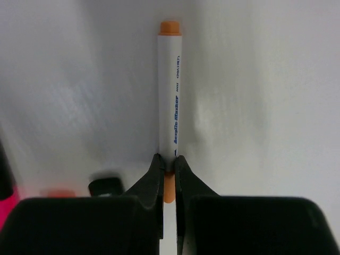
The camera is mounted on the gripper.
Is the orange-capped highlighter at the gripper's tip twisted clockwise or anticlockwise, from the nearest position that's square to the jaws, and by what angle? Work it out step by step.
Ends: upper (169,20); lower (169,202)
Axis, lower to upper (right, down, forward): [0.00, -0.93, -0.36]
Fingers: [0.00, -0.75, 0.67]
Result: clockwise by 1°
